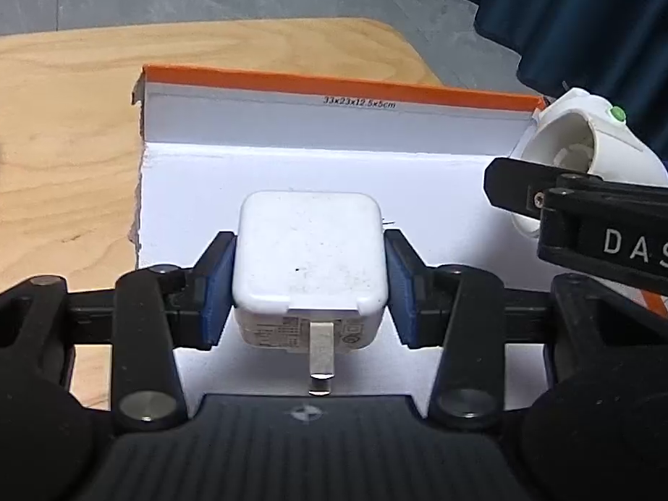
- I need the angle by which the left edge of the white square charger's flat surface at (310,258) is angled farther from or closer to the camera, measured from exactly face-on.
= 4° farther
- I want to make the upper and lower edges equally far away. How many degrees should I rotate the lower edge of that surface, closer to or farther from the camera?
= turn it 37° farther from the camera
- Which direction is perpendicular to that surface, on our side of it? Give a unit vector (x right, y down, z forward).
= x=-0.02, y=-0.62, z=-0.79
